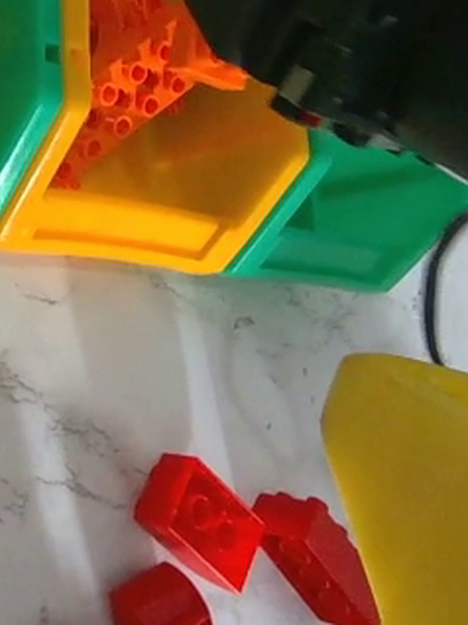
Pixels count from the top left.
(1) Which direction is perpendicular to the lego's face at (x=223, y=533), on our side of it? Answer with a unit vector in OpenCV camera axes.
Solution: x=0.72, y=-0.11, z=-0.69
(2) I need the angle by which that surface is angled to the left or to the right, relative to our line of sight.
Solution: 45° right
